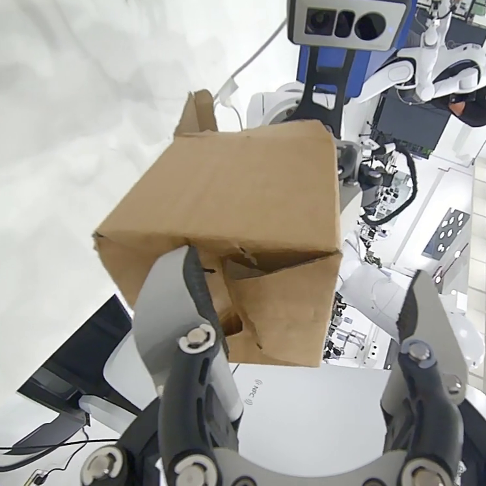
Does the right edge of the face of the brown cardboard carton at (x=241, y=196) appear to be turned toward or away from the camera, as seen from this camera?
Toward
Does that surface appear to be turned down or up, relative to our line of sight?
Up
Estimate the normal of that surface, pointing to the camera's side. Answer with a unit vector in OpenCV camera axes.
x=-0.17, y=-0.73, z=-0.67
